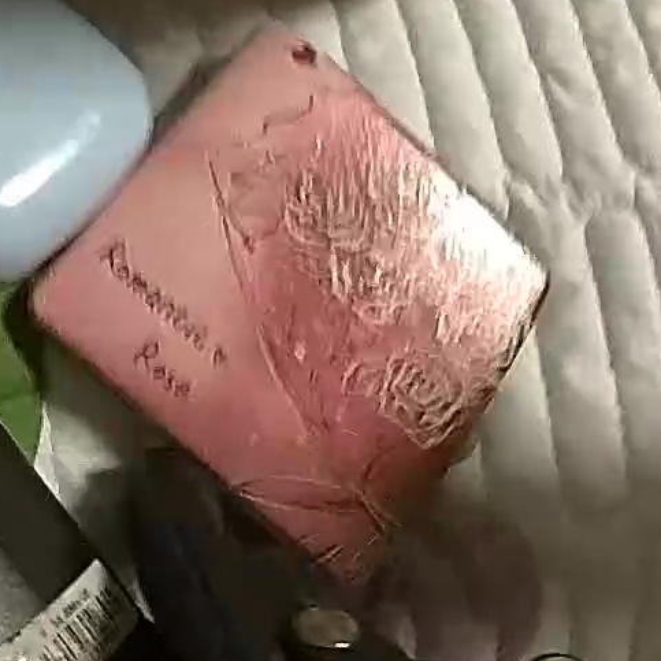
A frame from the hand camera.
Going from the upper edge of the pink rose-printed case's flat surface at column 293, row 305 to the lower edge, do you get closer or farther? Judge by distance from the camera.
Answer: Closer
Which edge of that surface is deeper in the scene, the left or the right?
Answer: Right
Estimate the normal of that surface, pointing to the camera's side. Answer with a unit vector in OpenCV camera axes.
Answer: x=0.43, y=-0.13, z=-0.89
